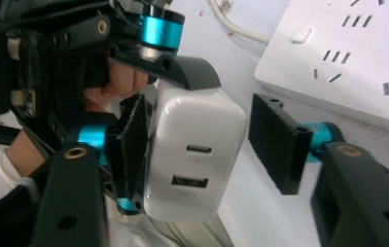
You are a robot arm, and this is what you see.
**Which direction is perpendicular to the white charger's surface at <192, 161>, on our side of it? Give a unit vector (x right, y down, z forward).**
x=0.06, y=0.36, z=-0.93

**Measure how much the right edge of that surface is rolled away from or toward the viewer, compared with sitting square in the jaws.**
0°

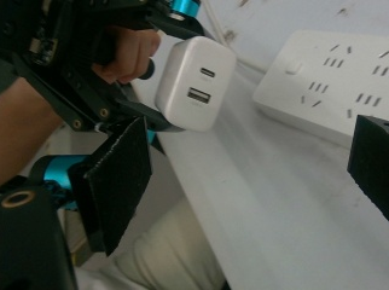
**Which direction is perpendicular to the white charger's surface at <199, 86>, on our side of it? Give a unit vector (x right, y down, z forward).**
x=0.17, y=0.23, z=-0.96

